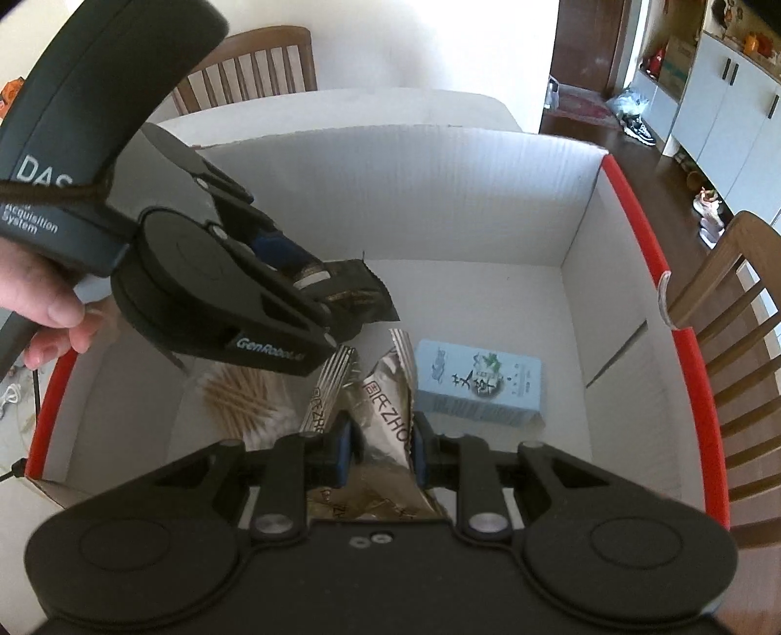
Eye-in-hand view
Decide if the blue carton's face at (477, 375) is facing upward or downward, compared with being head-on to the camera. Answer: Upward.
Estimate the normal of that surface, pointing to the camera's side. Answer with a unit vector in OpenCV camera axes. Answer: x=-0.06, y=-0.54, z=-0.84
